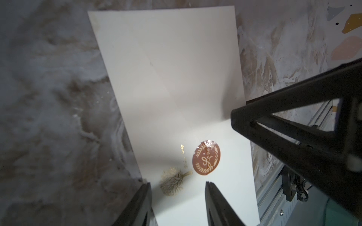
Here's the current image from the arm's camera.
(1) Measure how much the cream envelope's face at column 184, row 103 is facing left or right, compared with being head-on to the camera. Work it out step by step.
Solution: Normal (right, down, forward): [0.53, 0.05, -0.85]
Result: 33° right
